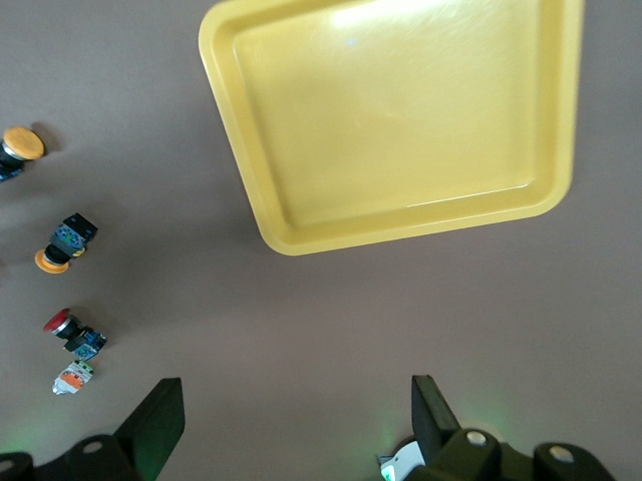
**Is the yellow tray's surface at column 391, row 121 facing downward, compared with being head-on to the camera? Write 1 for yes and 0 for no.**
1

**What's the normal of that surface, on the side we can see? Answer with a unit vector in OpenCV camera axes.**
x=-0.09, y=0.47, z=-0.88

